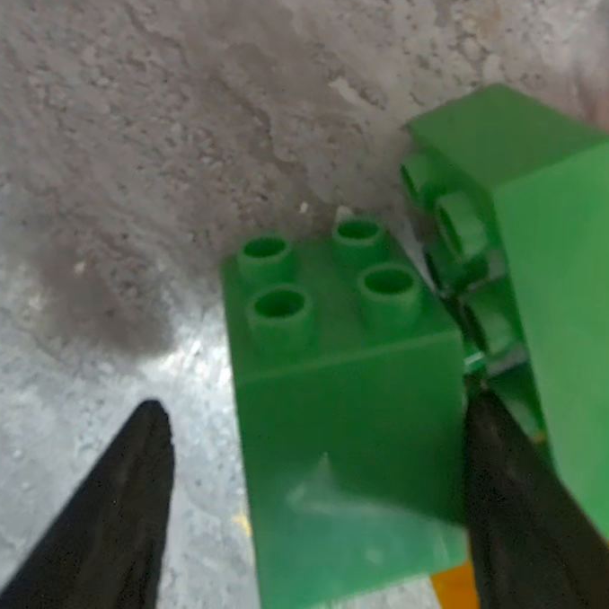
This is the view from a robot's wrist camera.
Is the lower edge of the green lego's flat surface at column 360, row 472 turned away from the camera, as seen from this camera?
Yes.
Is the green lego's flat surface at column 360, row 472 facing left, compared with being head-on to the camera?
No.
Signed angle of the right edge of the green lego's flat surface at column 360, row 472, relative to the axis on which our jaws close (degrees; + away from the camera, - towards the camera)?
8
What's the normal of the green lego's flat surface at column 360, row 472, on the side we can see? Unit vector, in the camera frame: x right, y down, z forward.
(0.14, 0.46, -0.88)
